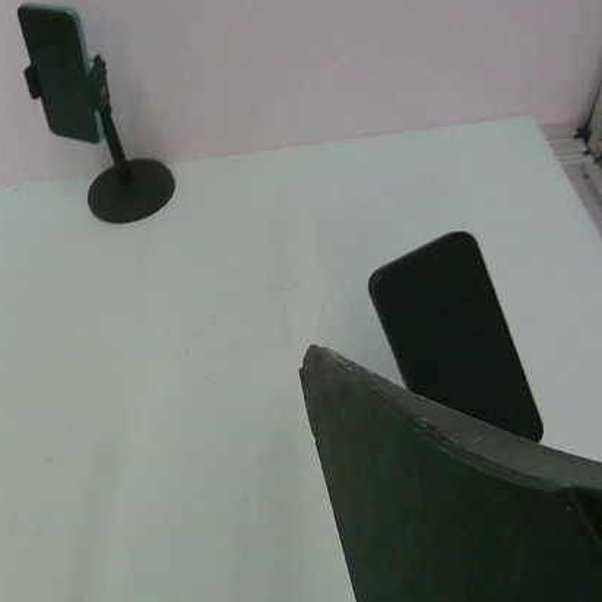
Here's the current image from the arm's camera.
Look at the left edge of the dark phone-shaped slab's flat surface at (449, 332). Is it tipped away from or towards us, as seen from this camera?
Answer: Towards
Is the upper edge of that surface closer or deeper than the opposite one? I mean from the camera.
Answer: Closer
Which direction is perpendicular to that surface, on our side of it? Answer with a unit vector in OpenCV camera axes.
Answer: x=0.36, y=0.17, z=-0.92
